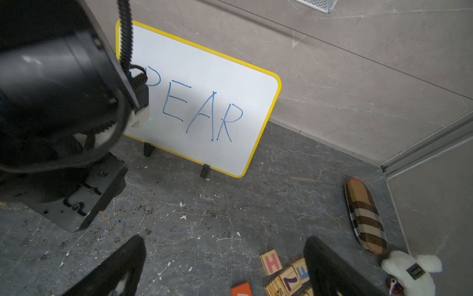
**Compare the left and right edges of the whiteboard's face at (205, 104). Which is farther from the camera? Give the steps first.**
Normal (right, down, forward): (-0.12, 0.44, -0.89)
Result: The left edge

